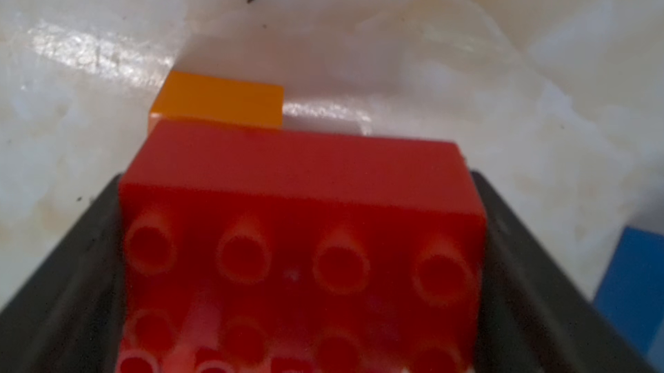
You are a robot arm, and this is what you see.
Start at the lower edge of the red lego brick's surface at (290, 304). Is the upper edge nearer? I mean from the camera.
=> Yes
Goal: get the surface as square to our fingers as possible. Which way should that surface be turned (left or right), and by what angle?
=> Turn it 3° right
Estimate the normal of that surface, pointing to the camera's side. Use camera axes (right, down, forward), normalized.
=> [0.02, 0.47, -0.88]
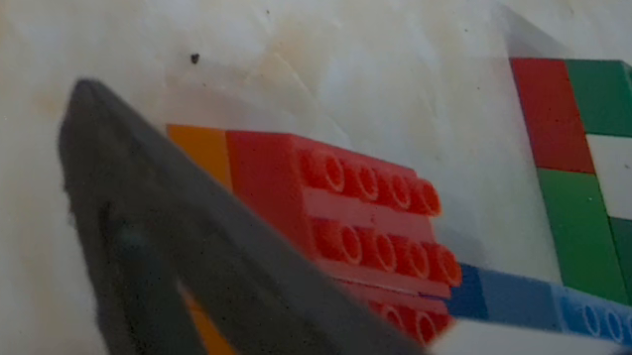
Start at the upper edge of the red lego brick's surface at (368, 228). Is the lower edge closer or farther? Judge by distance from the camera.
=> Closer
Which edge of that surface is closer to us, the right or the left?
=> The left edge
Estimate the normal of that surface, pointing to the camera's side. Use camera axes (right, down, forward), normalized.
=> [0.84, -0.12, -0.53]
